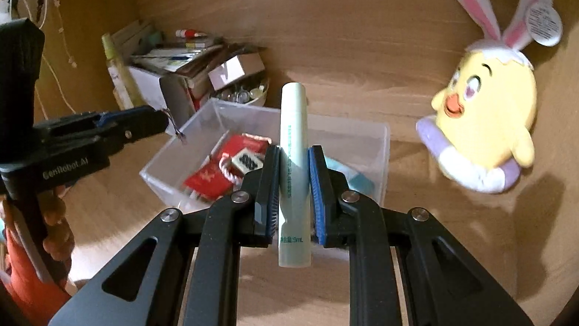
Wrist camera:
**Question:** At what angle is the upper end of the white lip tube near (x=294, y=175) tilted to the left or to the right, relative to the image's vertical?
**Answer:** 1 degree left

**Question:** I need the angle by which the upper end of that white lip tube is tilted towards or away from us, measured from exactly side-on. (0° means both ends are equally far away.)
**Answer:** 19 degrees away

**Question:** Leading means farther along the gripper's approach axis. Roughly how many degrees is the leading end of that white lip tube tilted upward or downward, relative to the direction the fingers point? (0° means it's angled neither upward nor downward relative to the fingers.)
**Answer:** 39 degrees up

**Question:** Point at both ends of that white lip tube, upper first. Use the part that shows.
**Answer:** (x=293, y=82) and (x=295, y=267)

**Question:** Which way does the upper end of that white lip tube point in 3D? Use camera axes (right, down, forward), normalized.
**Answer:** (0.00, -0.94, 0.33)

